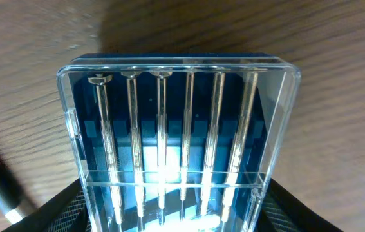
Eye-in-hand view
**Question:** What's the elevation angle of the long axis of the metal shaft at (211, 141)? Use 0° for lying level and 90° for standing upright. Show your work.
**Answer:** Ends: upper (220, 72); lower (202, 215)
Axis, lower to upper (right, down, forward): (0.05, -0.92, -0.40)
Up: (0.02, 0.47, -0.88)
Result: 4°.

